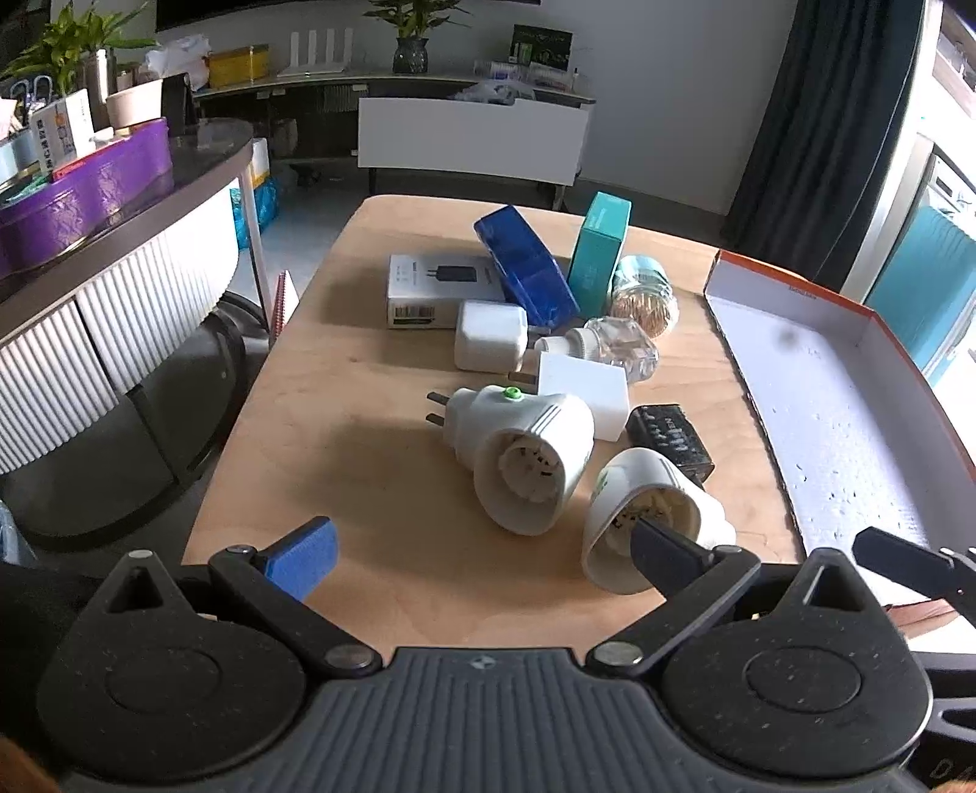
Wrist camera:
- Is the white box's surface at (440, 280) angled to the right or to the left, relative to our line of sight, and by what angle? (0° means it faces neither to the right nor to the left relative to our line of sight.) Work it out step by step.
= Normal (right, down, forward): [0.11, -0.69, -0.72]
Result: 5 degrees right
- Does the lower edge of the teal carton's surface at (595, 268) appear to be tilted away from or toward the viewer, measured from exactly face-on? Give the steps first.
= Normal (right, down, forward): [-0.32, 0.59, -0.74]
Result: away
